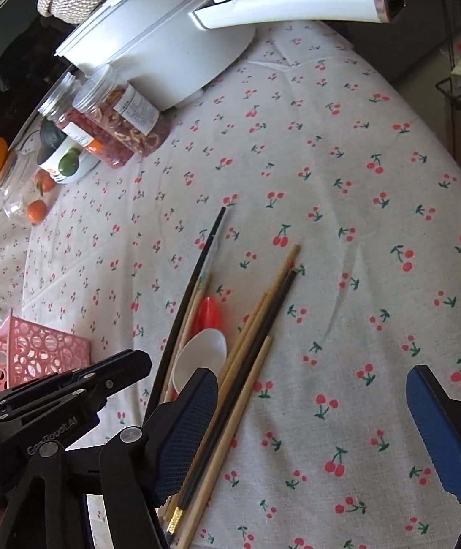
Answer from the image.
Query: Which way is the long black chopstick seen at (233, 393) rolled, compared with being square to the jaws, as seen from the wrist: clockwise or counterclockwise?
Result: Clockwise.
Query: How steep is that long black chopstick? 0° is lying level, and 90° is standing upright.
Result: 0°.
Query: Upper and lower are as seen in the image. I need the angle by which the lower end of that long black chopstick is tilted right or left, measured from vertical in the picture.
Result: 25° left.
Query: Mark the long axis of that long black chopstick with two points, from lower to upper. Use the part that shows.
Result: (178, 515) and (293, 270)
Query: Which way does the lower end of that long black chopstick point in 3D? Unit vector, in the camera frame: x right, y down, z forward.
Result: [-0.46, 0.89, -0.05]
